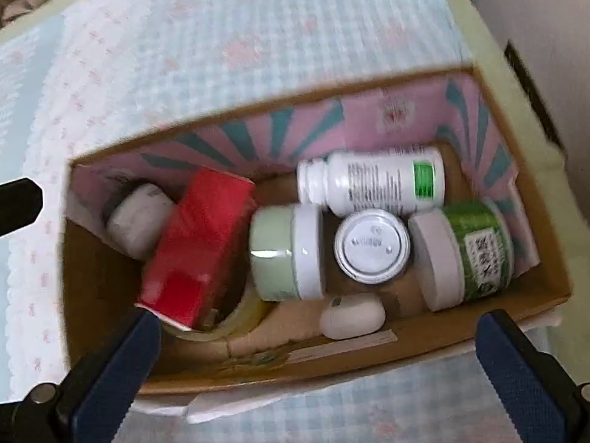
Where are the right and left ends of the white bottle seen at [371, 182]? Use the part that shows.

[446, 180] and [296, 185]

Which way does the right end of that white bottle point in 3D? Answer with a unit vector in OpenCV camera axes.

x=0.95, y=-0.02, z=-0.30

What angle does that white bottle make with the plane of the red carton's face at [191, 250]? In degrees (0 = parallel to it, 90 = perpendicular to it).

8 degrees

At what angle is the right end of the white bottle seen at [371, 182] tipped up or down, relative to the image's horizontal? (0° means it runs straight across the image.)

2 degrees up

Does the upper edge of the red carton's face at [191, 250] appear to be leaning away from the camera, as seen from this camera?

Yes

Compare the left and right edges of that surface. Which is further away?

The left edge

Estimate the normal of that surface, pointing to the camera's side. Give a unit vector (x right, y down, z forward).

x=-0.14, y=-0.35, z=-0.93

